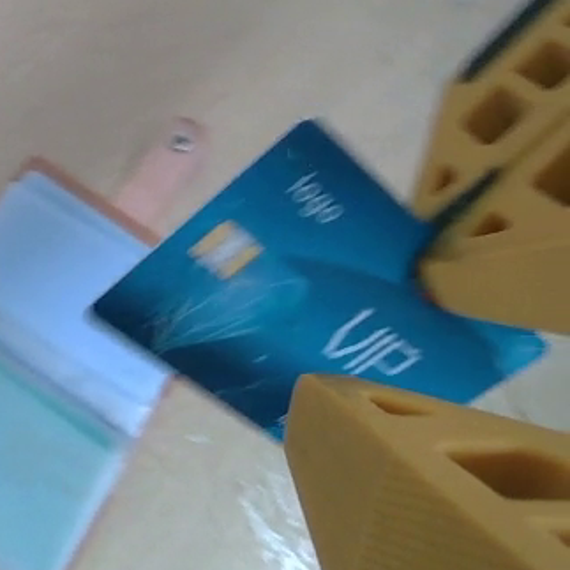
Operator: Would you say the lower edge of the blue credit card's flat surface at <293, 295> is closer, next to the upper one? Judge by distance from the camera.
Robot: no
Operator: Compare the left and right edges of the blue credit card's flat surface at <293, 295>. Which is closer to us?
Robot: the left edge
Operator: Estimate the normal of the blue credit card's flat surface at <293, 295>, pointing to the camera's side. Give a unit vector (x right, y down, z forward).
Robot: (0.36, 0.57, -0.74)
